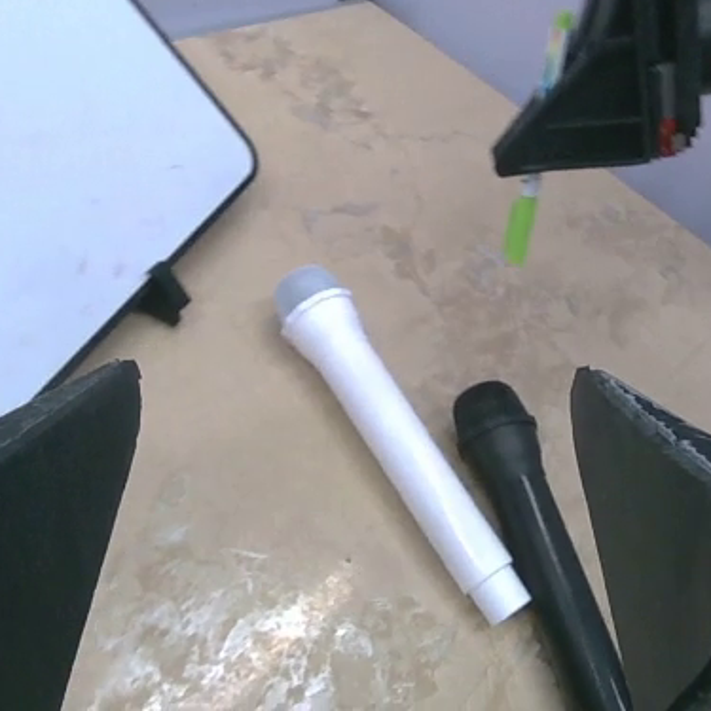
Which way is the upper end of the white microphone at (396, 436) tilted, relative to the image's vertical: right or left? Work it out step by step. Ends: upper (292, 273); lower (510, 616)
Result: Left
